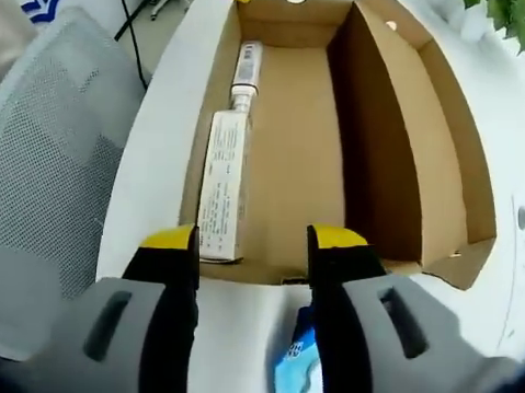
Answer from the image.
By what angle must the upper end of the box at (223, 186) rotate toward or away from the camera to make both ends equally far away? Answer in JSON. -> {"turn": "toward", "degrees": 17}
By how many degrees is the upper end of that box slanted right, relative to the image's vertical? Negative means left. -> 4
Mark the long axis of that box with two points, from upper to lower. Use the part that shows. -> (229, 110) and (219, 262)
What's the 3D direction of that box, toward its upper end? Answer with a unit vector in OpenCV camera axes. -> (0.00, -0.97, 0.22)
